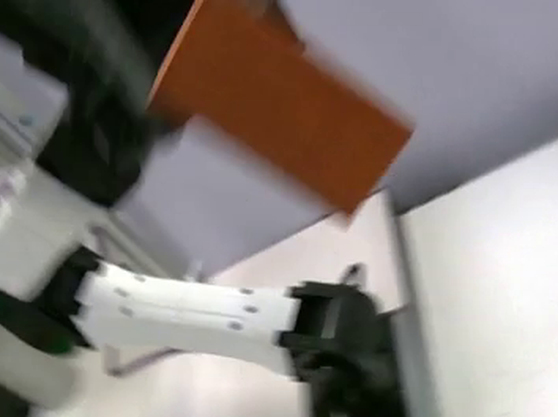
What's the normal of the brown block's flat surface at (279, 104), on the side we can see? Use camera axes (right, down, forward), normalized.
[0.04, 0.28, -0.96]
